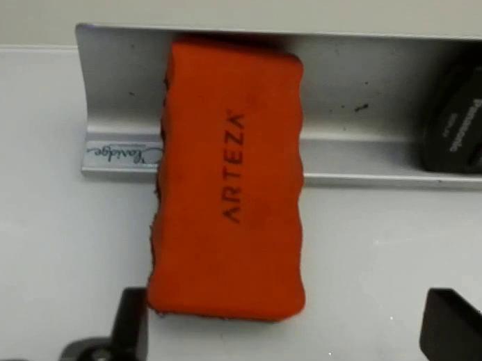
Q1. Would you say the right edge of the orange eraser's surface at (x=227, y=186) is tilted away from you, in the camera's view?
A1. Yes.

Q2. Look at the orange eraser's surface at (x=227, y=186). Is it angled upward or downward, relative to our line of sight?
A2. Up.

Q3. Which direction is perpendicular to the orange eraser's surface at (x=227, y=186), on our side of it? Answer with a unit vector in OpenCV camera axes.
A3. [0.21, -0.40, -0.89]

